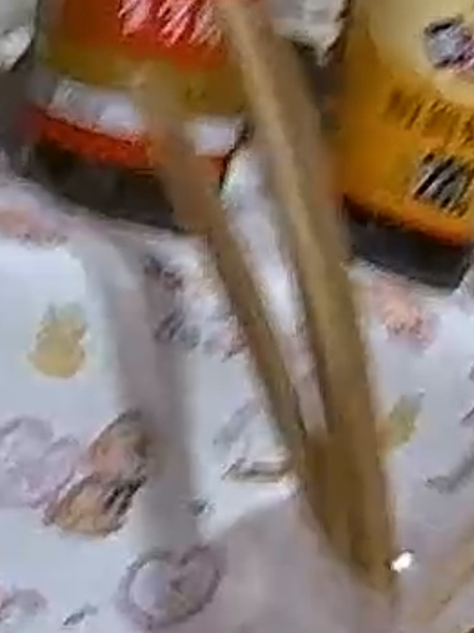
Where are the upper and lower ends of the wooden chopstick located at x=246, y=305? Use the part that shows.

x=137, y=76 and x=332, y=543

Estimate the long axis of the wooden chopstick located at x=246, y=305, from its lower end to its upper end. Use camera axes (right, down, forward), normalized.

[-0.39, -0.89, -0.25]

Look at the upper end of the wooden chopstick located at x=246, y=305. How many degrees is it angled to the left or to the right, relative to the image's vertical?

23 deg to the left

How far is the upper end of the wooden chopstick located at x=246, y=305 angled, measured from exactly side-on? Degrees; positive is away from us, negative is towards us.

-15

